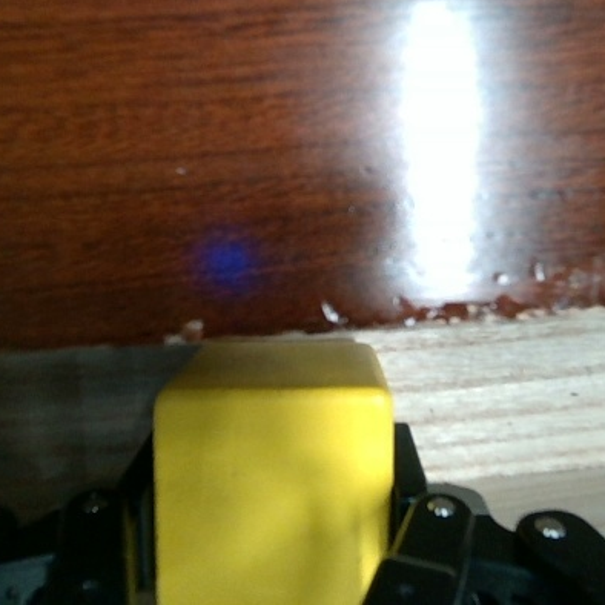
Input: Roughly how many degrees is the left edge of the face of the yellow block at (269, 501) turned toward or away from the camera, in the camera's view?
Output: 3 degrees away
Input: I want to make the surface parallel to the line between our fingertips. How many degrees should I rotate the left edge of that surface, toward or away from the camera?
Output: turn it 2 degrees away from the camera
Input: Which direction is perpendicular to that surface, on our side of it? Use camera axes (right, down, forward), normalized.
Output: [0.00, 0.05, -1.00]
